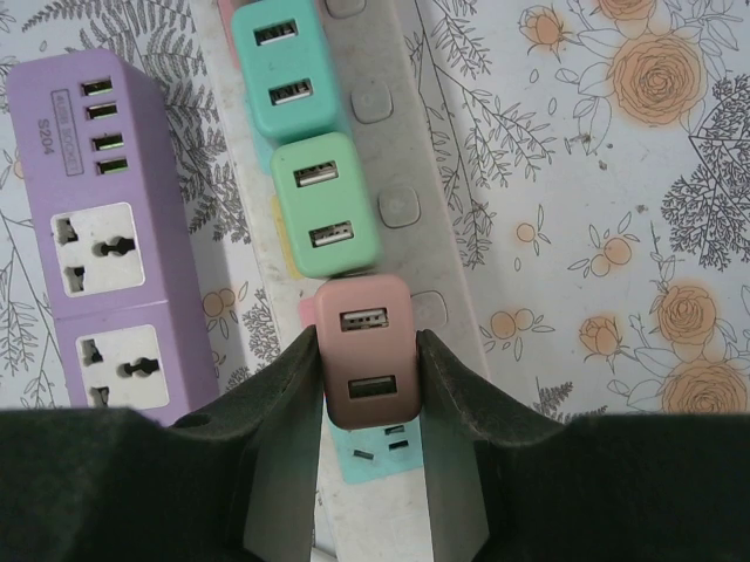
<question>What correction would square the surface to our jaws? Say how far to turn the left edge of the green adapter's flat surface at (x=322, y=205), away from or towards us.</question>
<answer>0 degrees</answer>
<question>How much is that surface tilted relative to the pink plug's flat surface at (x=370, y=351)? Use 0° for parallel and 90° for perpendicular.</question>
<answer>6 degrees</answer>
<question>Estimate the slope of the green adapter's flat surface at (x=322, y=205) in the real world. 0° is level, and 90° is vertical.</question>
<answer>2 degrees</answer>
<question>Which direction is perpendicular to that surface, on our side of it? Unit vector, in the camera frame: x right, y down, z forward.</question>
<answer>x=0.00, y=0.02, z=-1.00</answer>
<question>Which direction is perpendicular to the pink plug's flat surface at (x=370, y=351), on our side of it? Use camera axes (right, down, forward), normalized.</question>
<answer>x=0.08, y=-0.06, z=-1.00</answer>
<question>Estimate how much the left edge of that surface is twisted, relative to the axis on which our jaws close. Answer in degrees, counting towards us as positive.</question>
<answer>5</answer>
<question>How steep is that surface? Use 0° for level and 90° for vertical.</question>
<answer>9 degrees</answer>
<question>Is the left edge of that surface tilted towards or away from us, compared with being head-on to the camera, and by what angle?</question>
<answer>towards by 4 degrees</answer>
